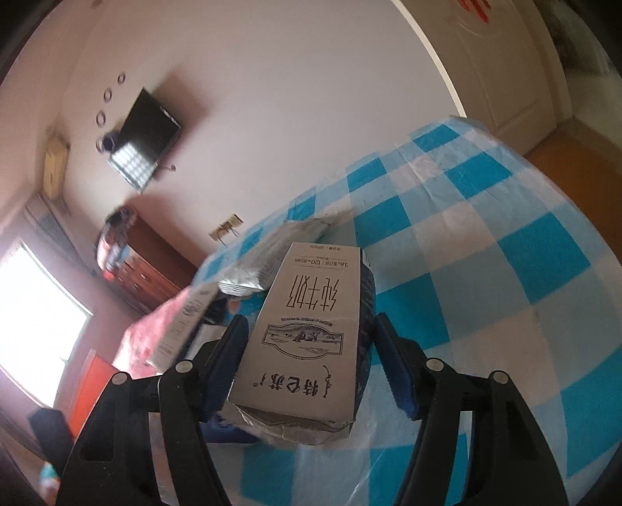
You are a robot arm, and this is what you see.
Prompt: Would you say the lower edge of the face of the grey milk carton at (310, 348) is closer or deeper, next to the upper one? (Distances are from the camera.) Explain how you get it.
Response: Normal (right, down, forward): x=-0.02, y=-0.79, z=-0.61
Result: Closer

